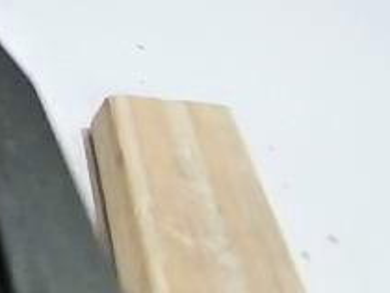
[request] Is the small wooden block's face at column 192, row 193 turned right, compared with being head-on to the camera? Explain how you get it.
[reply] Normal (right, down, forward): (0.39, -0.61, -0.69)
Result: Yes
